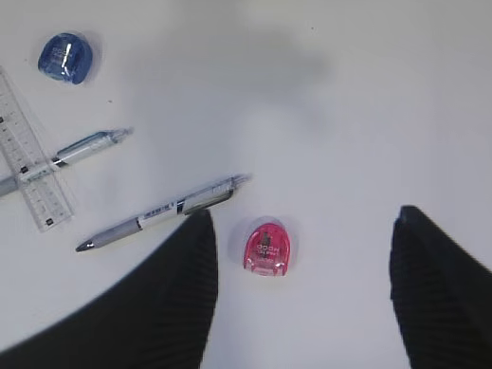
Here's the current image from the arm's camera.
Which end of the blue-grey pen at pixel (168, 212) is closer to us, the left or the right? Right
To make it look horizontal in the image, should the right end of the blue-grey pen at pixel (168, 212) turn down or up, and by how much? Turn it down by 22°
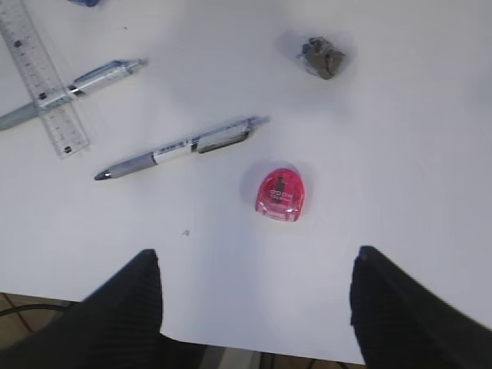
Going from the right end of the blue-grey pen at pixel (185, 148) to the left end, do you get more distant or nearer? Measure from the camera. More distant
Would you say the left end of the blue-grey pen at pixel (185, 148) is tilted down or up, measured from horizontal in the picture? Down
